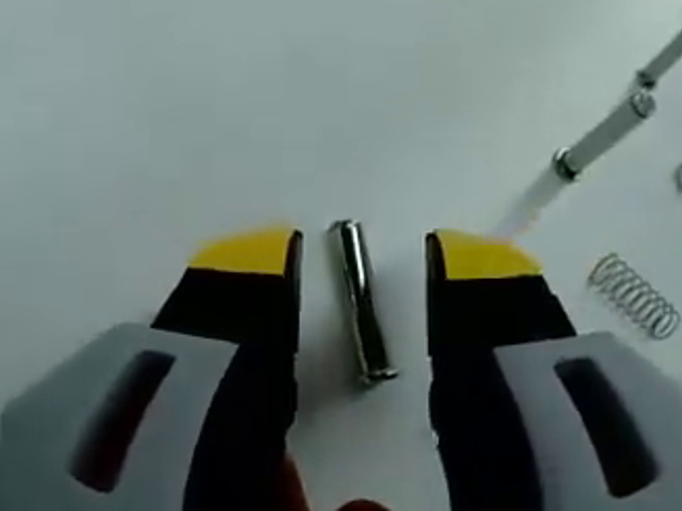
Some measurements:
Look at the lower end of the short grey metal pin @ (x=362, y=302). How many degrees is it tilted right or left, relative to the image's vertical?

9° right.

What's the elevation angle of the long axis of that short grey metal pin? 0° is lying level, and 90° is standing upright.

6°.

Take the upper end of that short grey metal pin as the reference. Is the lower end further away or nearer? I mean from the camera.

Nearer.

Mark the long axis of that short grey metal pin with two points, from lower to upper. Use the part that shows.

(x=376, y=384) and (x=349, y=219)

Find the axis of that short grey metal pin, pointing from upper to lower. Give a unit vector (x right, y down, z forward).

[0.12, 0.95, -0.27]

